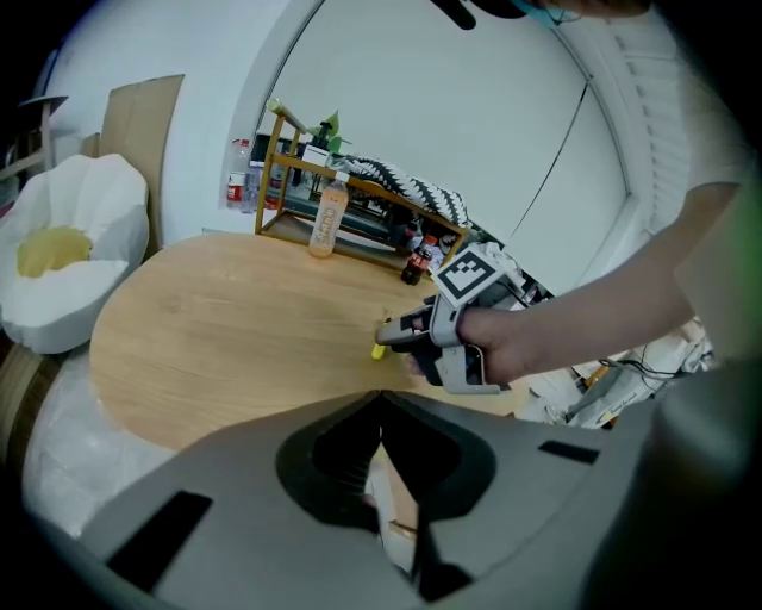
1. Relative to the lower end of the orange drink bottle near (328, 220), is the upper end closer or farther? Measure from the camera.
Closer
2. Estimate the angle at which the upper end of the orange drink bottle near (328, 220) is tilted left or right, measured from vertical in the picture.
16° right
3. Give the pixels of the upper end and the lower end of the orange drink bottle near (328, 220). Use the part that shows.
(340, 181) and (319, 257)
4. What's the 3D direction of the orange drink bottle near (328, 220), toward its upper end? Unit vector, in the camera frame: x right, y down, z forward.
x=0.38, y=-0.76, z=-0.54
